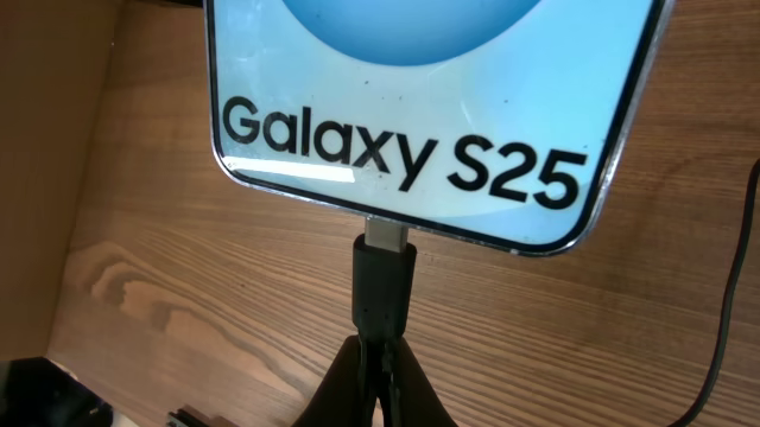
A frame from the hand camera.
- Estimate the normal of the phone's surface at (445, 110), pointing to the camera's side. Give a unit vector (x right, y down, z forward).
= [-0.35, 0.26, -0.90]
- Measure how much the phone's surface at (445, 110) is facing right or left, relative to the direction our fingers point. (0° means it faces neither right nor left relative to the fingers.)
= left by 21 degrees
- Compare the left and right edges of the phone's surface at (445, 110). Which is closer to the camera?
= the right edge
